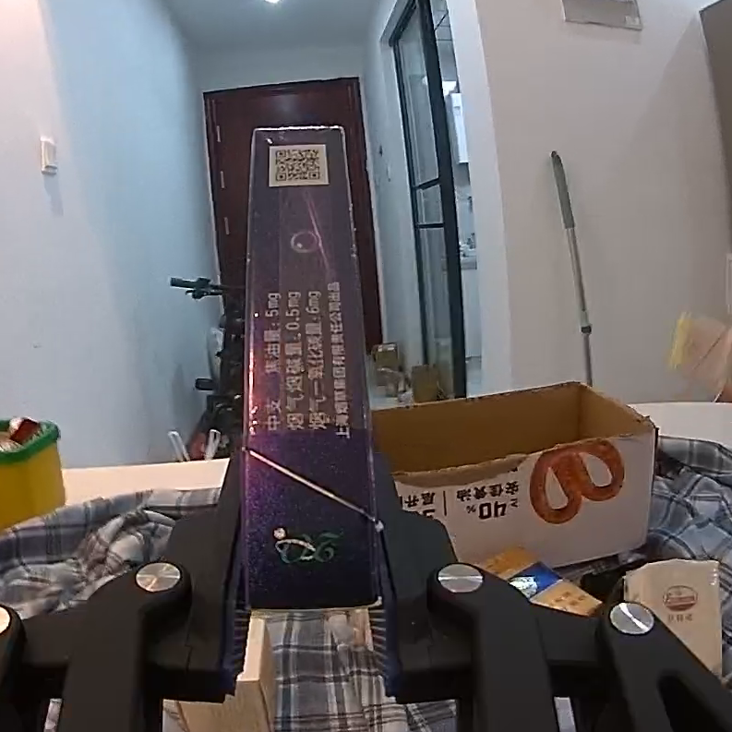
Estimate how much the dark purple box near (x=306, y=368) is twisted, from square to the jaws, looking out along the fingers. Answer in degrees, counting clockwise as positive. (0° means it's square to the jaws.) 0
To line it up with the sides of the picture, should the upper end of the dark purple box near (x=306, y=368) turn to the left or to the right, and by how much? 0 degrees
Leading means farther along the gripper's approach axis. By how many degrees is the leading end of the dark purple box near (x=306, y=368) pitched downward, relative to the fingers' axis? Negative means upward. -50
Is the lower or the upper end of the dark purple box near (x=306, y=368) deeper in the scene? upper
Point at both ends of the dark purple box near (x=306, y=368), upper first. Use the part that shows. (x=306, y=127) and (x=306, y=608)
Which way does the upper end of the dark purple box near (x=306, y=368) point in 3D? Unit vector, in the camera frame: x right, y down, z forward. x=-0.04, y=-0.94, z=0.34
